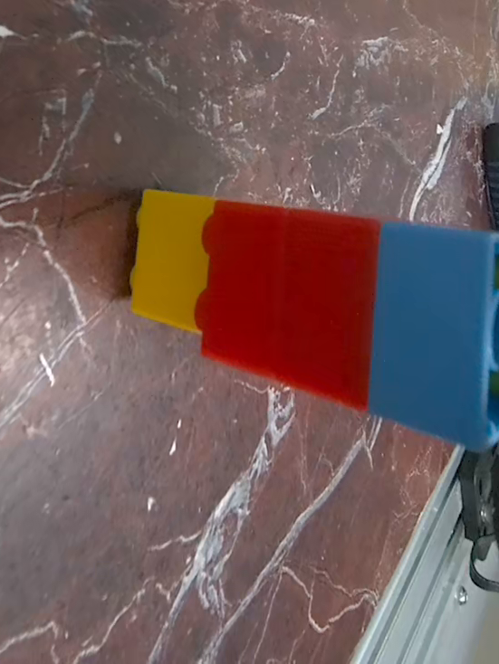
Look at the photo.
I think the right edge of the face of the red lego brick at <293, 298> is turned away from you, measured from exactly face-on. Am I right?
No.

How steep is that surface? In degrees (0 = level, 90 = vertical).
86 degrees.

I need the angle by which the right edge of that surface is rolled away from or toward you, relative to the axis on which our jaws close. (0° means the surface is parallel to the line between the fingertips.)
43 degrees toward.

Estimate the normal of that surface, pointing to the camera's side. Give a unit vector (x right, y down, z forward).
(-0.62, 0.01, -0.78)

